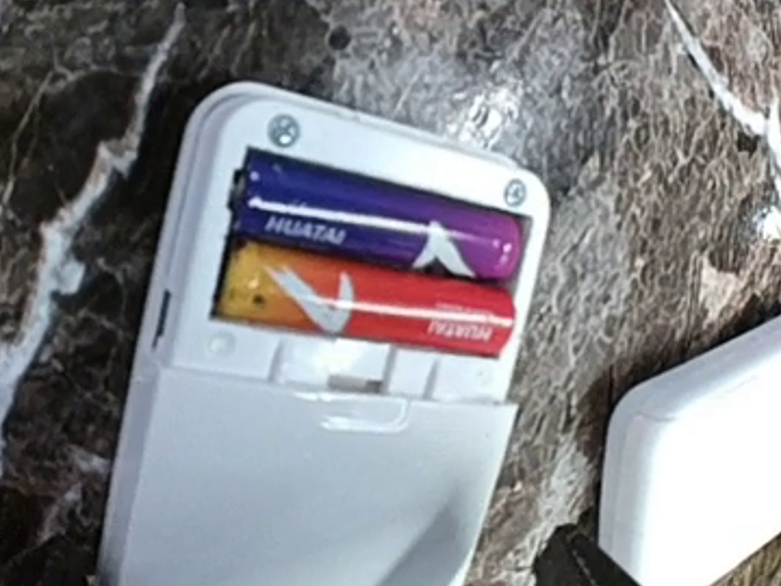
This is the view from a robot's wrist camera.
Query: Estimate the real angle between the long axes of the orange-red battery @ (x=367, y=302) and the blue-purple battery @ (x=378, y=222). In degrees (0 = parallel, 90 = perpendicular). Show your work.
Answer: Ends: right (x=513, y=326); left (x=221, y=275)
Axis, left to right (right, down, forward): (0.86, 0.16, 0.48)
Other ends: right (x=521, y=255); left (x=235, y=189)
Other axis, left to right: (0.86, 0.16, 0.49)
Result: 0 degrees.
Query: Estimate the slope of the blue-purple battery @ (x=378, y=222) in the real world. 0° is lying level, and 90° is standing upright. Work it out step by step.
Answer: Ends: left (x=235, y=189); right (x=521, y=255)
Axis, right to left (right, down, forward): (-0.86, -0.16, -0.49)
Up: (0.48, 0.20, -0.86)
Result: 1 degree.
